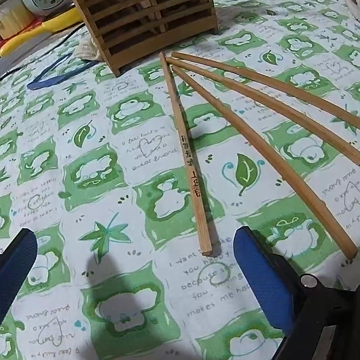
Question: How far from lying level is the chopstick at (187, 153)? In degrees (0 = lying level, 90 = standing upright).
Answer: 0°

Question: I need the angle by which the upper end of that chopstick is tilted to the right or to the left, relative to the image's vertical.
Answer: 13° left

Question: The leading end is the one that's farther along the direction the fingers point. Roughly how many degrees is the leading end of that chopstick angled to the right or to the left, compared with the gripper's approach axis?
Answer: 2° left

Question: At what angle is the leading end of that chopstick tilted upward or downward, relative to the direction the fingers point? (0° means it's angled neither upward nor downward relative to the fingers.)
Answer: 35° up

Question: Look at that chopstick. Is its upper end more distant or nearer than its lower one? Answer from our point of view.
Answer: more distant

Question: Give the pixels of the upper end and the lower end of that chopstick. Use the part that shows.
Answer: (161, 52) and (207, 255)

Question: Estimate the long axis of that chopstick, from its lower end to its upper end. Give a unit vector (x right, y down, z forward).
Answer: [-0.14, -0.81, 0.57]

